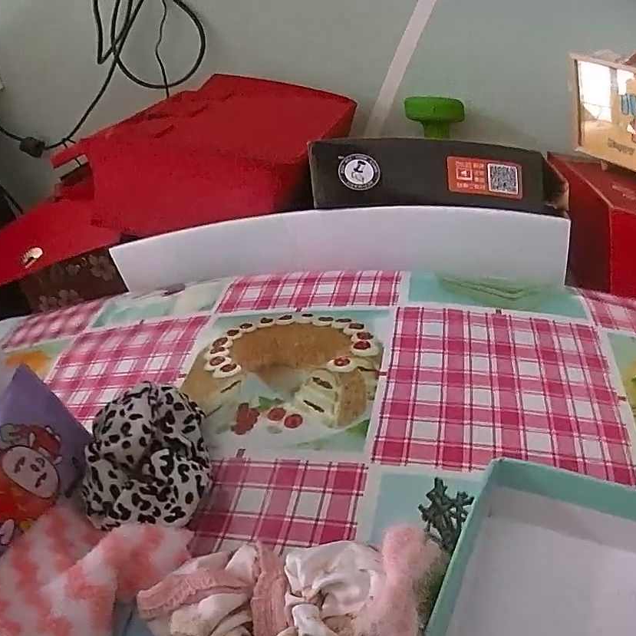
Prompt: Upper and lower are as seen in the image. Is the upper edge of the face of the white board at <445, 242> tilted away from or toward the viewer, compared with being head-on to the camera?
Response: Toward

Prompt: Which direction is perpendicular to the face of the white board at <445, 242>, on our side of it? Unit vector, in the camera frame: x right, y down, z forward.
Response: x=-0.25, y=0.32, z=-0.91

